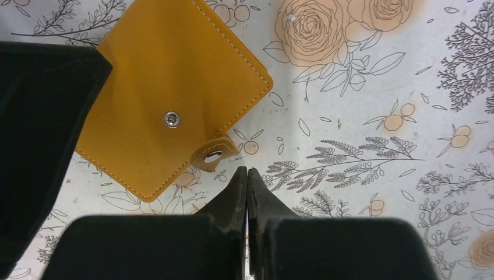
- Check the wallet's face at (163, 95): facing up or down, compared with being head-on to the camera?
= down
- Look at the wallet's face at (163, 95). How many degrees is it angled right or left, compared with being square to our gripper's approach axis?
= 2° right
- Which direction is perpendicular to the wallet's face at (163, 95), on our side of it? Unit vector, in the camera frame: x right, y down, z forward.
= (0.02, 0.38, -0.92)
